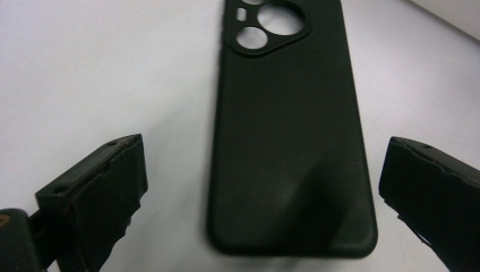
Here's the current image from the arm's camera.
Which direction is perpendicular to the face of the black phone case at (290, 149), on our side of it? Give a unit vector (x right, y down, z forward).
[0.07, -0.37, -0.93]

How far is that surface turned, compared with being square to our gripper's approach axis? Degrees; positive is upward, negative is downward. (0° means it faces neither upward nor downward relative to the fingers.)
39

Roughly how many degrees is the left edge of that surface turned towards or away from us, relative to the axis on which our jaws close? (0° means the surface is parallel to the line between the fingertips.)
4 deg towards us

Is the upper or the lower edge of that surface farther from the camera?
The upper edge

